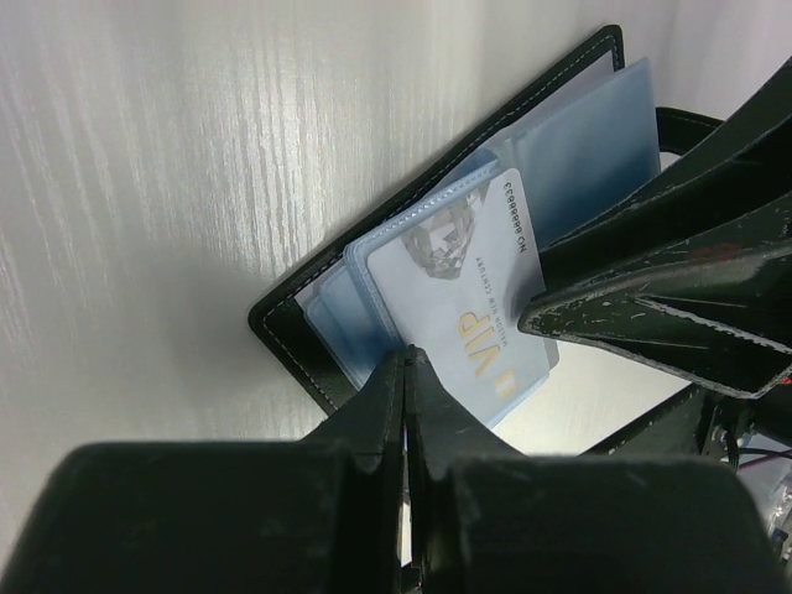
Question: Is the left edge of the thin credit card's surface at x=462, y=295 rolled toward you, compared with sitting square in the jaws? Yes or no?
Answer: yes

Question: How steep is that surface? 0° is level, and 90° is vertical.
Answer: 6°

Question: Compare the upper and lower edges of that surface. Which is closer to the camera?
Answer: upper

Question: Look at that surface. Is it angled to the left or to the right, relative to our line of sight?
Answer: right

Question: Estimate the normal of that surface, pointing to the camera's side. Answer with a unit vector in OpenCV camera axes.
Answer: [0.49, 0.34, -0.80]

